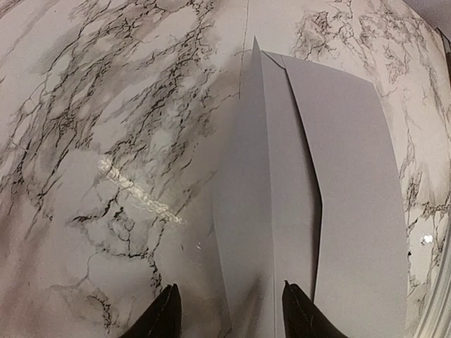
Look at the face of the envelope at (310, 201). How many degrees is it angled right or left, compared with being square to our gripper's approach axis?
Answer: 16 degrees right
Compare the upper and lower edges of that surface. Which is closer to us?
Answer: lower
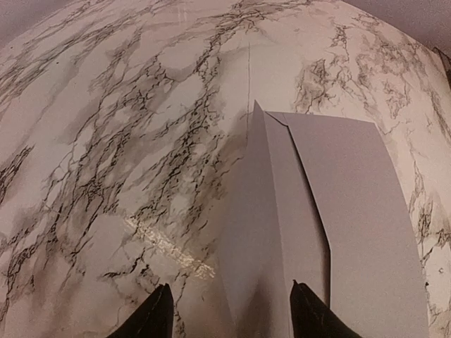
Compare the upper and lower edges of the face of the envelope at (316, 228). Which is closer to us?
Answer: lower
